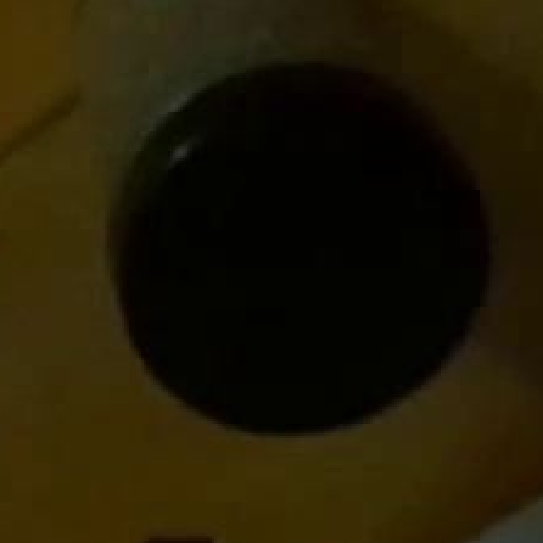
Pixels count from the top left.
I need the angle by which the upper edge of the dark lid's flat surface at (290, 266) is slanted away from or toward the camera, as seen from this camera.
22 degrees toward the camera
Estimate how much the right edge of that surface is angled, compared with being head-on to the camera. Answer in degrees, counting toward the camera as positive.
-10
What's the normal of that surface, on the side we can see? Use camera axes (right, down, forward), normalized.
[0.15, 0.38, -0.92]
